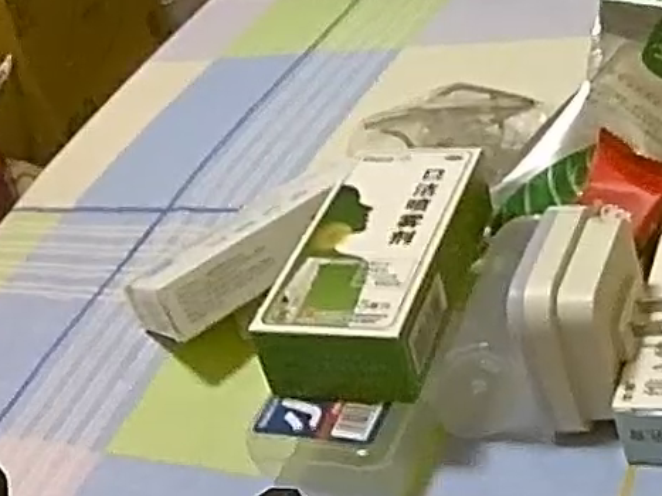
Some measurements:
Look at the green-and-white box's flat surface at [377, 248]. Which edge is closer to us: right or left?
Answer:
right
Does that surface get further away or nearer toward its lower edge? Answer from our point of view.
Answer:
nearer
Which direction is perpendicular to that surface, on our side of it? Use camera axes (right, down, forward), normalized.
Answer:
[-0.25, -0.80, -0.54]
